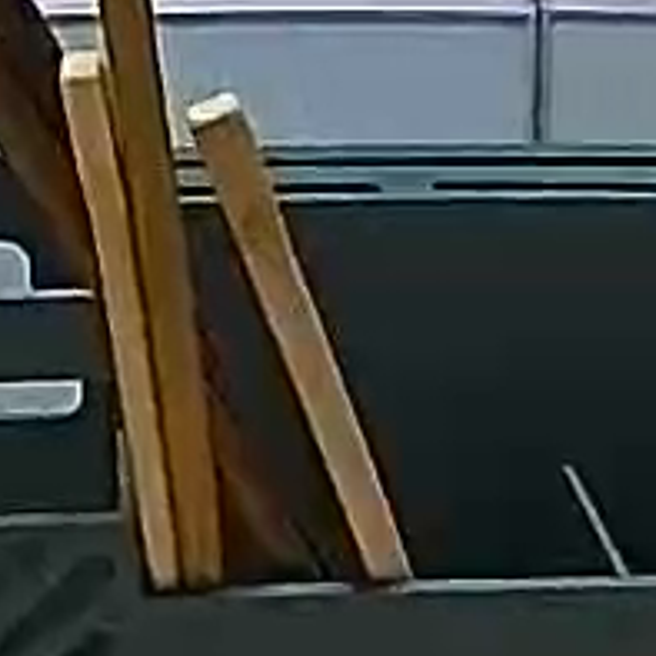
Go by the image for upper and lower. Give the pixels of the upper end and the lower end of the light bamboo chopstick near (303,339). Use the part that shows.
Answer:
(208,96) and (392,584)
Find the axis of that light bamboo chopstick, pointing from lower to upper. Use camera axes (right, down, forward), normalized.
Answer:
x=-0.26, y=-0.72, z=-0.64
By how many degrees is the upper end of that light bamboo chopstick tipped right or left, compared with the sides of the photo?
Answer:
21 degrees left
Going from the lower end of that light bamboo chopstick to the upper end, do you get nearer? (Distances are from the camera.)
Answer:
yes
